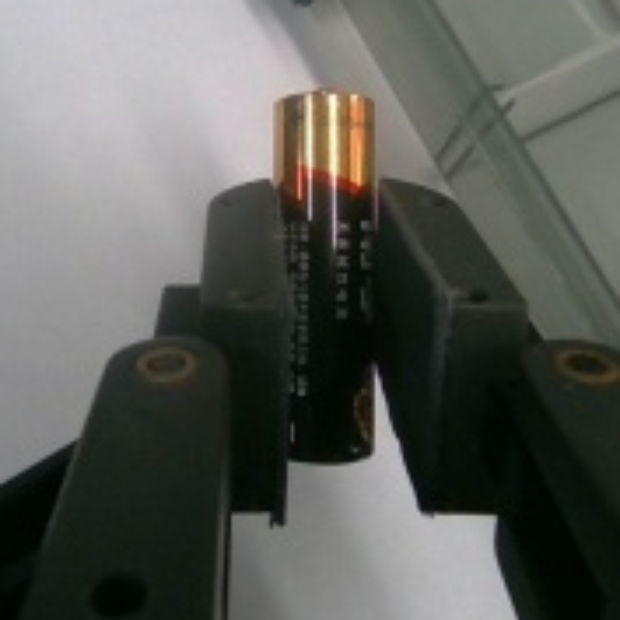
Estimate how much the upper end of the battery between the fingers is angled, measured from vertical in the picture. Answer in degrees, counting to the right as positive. -3
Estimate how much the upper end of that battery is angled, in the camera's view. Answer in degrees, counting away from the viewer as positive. -5
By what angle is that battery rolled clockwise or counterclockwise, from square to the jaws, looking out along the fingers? Counterclockwise by 3°
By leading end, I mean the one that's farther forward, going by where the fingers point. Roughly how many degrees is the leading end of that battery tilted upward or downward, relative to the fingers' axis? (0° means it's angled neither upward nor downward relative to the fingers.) Upward by 72°
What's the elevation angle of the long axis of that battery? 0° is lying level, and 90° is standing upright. 14°
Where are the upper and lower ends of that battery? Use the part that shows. (322, 92) and (341, 460)
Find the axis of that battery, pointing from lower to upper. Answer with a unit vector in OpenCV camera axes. (-0.05, -0.99, -0.13)
